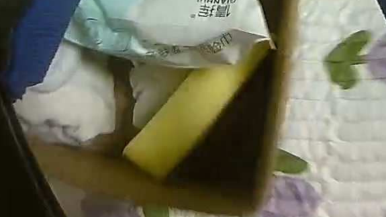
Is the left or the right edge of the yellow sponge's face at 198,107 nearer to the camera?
the right edge
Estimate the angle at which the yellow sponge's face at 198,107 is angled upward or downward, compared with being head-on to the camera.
7° upward
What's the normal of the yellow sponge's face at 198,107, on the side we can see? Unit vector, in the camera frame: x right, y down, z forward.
(-0.17, -0.13, -0.98)
